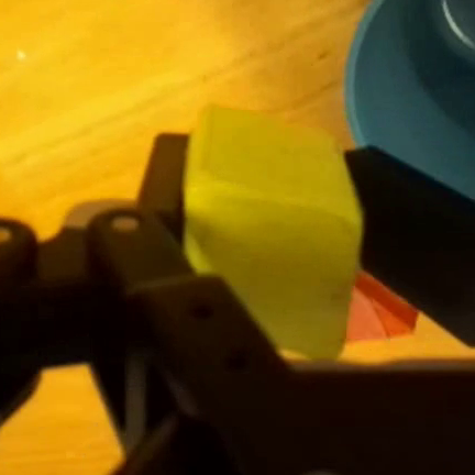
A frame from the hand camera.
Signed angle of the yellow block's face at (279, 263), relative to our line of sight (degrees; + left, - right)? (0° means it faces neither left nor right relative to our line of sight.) -5
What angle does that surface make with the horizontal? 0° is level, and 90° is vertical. 21°.
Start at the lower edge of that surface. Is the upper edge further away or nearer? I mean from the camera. Nearer.
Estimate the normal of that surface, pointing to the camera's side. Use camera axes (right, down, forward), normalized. x=0.03, y=0.43, z=-0.90
